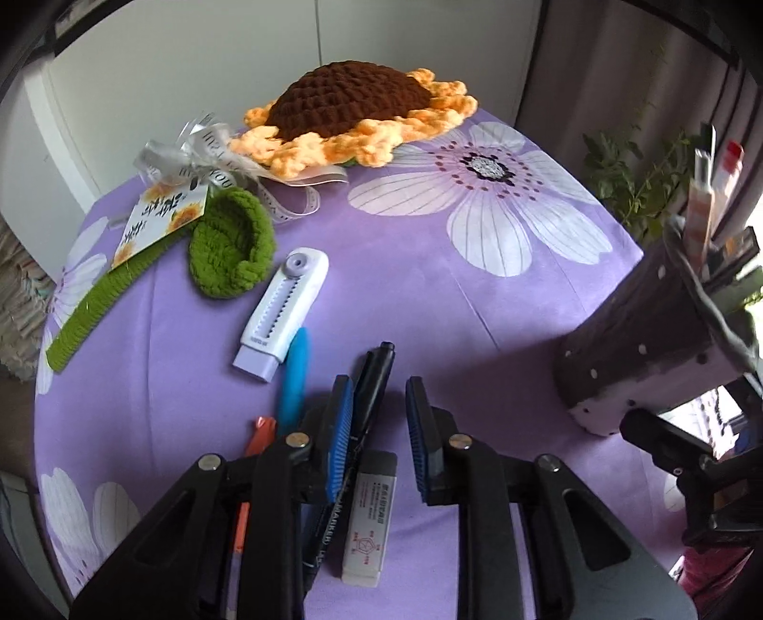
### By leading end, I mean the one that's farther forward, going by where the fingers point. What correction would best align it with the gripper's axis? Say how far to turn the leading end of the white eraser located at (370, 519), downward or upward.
Turn it downward by 41 degrees.

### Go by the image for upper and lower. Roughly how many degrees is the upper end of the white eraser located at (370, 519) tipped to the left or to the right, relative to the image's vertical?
To the right by 10 degrees.

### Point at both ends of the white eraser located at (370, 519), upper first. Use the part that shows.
(382, 450) and (357, 586)

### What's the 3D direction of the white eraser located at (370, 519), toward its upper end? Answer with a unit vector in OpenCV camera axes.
(0.16, -0.82, 0.55)

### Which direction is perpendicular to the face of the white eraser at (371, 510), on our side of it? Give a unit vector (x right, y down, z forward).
(0.18, -0.54, -0.82)

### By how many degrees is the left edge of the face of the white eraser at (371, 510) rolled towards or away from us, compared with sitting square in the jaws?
Towards us by 10 degrees.

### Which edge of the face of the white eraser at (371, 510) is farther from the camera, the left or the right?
The right edge.

